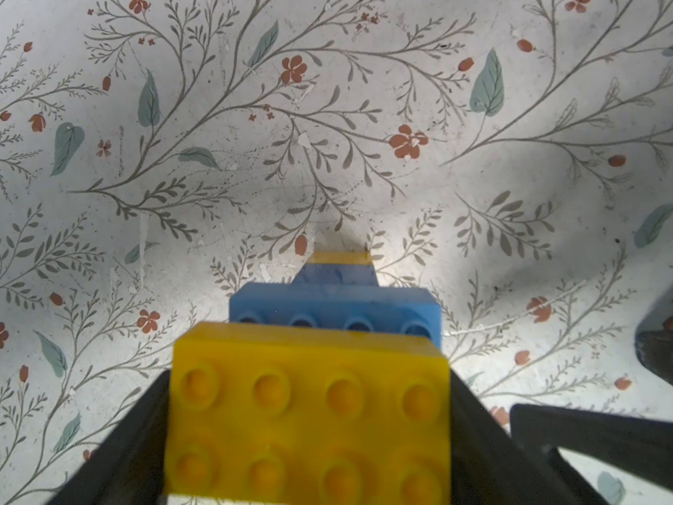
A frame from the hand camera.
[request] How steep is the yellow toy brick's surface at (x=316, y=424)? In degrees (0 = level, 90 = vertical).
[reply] 7°
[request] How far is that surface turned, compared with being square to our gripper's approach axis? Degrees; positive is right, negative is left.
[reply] -4
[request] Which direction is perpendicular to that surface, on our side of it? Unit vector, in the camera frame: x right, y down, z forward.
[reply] [0.03, 0.05, -1.00]
